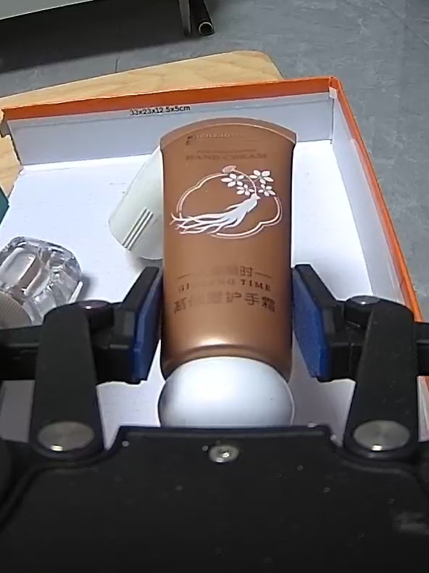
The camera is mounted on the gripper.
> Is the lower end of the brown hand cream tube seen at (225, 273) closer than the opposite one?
Yes
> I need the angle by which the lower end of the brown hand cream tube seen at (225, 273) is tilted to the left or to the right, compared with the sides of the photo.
To the right by 1°
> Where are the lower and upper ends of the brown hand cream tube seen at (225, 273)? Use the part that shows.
(228, 427) and (223, 118)
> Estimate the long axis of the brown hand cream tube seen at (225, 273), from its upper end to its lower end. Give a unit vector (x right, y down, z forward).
x=0.00, y=0.83, z=-0.55
